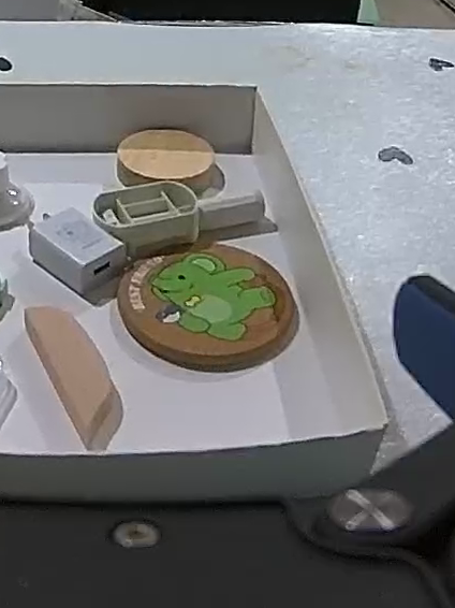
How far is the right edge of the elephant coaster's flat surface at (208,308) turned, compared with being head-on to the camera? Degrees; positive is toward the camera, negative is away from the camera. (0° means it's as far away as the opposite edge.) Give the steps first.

Normal (right, down, forward): (0.11, -0.74, -0.66)
Result: -8

